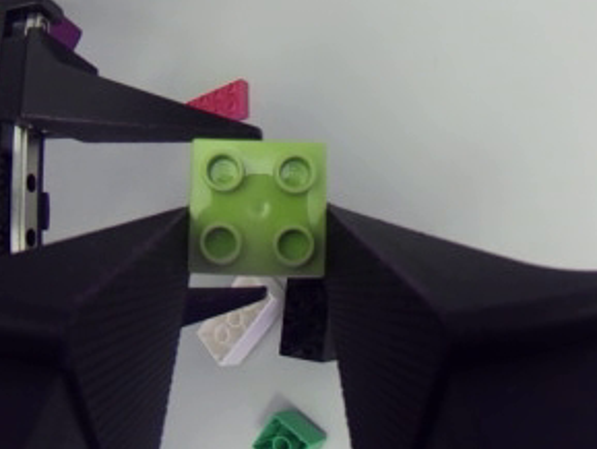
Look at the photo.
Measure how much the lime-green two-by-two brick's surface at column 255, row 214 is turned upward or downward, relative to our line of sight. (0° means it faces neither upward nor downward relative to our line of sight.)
downward by 2 deg
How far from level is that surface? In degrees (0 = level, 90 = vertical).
39 deg
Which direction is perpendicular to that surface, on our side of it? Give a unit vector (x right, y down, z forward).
(0.04, 0.06, -1.00)
